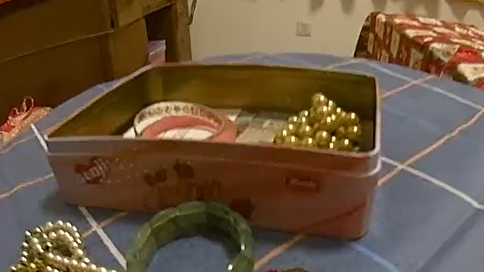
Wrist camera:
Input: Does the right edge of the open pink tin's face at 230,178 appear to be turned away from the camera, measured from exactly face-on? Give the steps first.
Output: Normal (right, down, forward): (-0.29, 0.37, -0.88)
Result: No.
